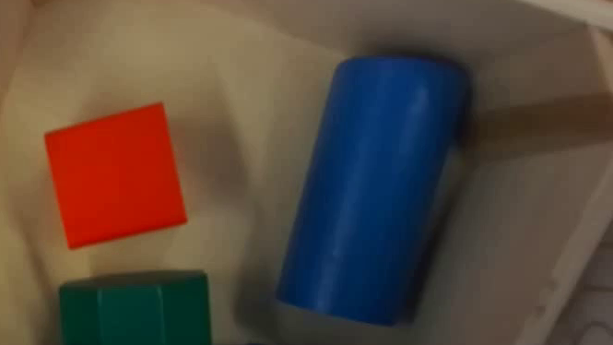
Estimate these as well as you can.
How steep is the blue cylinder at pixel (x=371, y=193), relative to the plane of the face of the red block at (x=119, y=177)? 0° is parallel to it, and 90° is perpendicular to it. 2°
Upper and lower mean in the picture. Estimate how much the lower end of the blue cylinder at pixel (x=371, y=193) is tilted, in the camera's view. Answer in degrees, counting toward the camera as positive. 5
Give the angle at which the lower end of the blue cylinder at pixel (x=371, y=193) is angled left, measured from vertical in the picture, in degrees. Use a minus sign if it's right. 14
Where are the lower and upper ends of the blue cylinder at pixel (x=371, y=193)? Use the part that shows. (x=339, y=318) and (x=406, y=55)
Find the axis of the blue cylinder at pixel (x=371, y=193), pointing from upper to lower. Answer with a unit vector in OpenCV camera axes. [-0.18, 0.98, -0.10]
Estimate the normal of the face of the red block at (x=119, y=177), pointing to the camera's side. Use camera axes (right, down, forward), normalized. [0.22, -0.11, -0.97]
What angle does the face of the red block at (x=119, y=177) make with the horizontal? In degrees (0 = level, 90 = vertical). 3°
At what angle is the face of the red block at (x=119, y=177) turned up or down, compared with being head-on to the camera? 6° up
